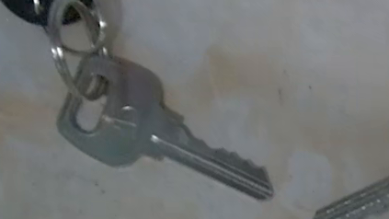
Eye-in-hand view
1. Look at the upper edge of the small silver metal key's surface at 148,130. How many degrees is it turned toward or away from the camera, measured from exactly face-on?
21 degrees away
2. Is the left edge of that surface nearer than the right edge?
no
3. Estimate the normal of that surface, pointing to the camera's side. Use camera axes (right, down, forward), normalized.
[-0.26, -0.37, -0.89]
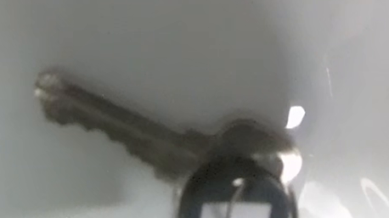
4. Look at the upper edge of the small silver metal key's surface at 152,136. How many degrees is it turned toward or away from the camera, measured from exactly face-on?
33 degrees toward
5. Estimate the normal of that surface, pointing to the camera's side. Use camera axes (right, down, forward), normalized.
[0.11, 0.51, -0.86]
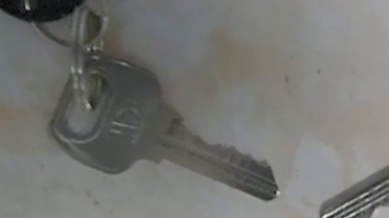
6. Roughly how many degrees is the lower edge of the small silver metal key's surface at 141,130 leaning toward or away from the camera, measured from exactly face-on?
2 degrees toward
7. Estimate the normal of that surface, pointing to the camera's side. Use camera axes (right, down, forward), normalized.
[0.02, -0.07, -1.00]
